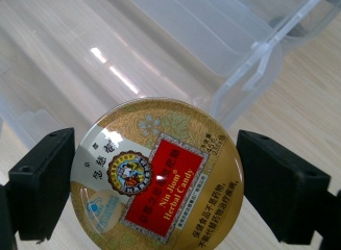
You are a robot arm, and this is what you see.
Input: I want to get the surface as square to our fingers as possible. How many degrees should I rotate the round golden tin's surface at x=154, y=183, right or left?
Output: turn it 3° right
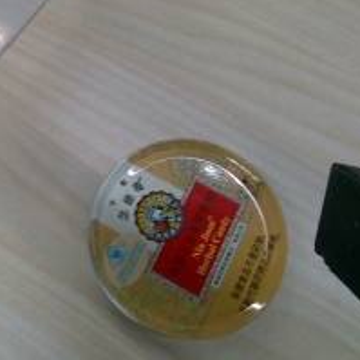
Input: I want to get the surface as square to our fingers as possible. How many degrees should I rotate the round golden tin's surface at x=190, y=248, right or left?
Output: turn it 1° right
